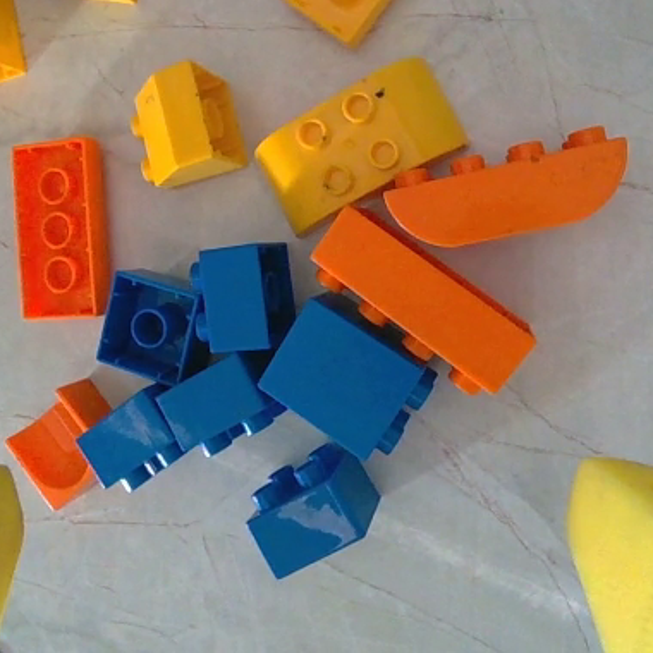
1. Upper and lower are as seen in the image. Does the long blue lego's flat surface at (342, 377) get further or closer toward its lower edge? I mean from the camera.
further
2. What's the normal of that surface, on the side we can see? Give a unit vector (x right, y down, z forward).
x=-0.22, y=0.14, z=-0.97
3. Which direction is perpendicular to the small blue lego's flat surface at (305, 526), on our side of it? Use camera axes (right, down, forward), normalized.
x=-0.21, y=0.13, z=-0.97
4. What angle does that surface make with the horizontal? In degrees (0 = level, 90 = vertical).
1 deg
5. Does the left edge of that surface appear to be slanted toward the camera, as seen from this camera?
nope
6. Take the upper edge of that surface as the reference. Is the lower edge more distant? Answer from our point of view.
yep
